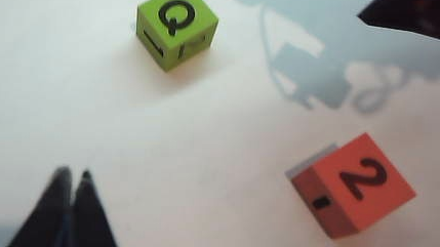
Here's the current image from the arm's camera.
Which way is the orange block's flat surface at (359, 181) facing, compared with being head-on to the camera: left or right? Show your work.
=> Normal (right, down, forward): x=0.10, y=-0.36, z=-0.93
Result: right
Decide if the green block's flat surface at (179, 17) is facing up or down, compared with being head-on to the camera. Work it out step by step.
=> Normal (right, down, forward): x=0.16, y=-0.28, z=-0.95
Result: up
